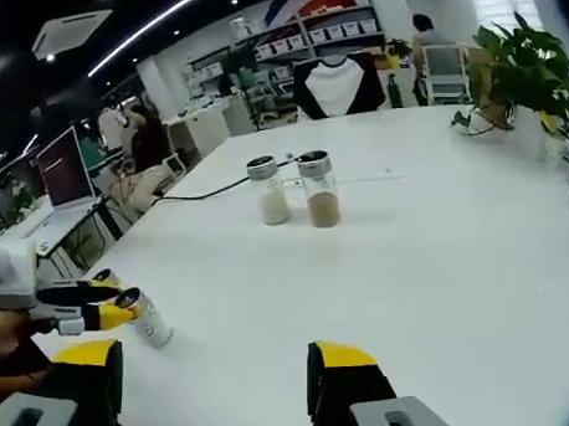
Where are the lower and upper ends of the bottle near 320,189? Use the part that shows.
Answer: 328,227 and 310,151
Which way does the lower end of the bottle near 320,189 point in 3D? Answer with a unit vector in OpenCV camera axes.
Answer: x=0.26, y=0.84, z=0.48
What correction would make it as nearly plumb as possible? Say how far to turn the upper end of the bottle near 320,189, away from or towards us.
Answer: Turn it 2° towards us
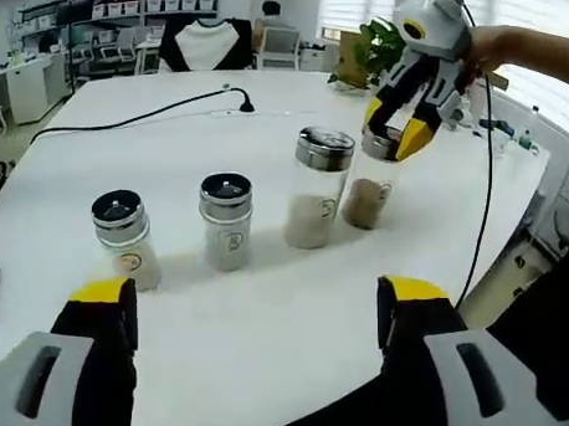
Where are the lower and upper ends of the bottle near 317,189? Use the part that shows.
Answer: 302,249 and 329,128
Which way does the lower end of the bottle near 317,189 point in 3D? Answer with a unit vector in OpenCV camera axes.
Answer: x=-0.12, y=0.77, z=0.62
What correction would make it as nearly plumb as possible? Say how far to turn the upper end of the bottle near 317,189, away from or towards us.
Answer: Turn it 1° towards us
